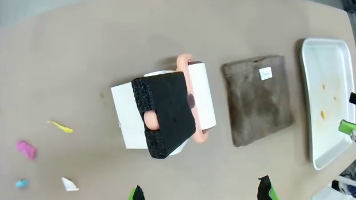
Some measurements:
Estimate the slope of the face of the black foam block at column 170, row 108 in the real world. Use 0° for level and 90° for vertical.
46 deg.

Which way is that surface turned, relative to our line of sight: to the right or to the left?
Right.

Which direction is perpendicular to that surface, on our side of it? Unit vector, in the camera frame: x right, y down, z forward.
[0.88, -0.14, -0.45]

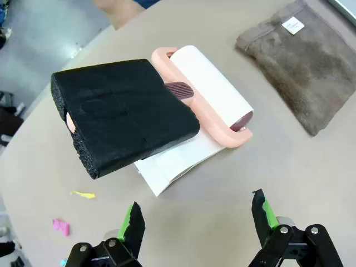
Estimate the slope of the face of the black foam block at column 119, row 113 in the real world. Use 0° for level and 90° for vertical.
47 deg.

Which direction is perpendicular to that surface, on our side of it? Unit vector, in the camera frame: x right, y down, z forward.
[0.45, -0.57, -0.69]

